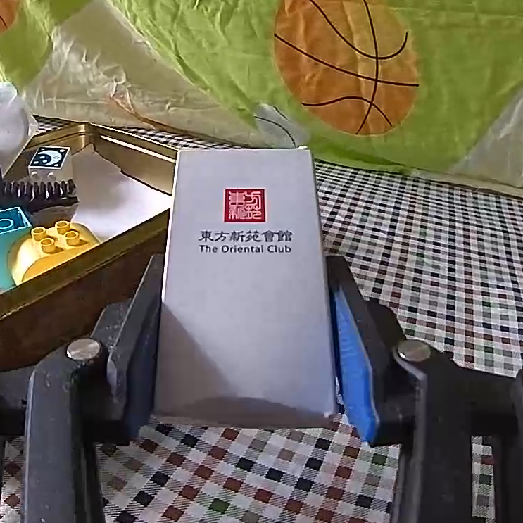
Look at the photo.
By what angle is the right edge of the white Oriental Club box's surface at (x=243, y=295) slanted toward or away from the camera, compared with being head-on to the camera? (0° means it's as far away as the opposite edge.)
toward the camera by 2 deg
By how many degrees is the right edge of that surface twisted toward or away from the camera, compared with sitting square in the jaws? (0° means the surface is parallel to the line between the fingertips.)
toward the camera by 2 deg
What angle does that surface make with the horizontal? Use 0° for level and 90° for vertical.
30 deg
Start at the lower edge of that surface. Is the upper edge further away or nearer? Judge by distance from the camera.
further away
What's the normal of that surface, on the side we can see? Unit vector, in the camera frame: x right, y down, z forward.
[0.00, -0.42, -0.91]
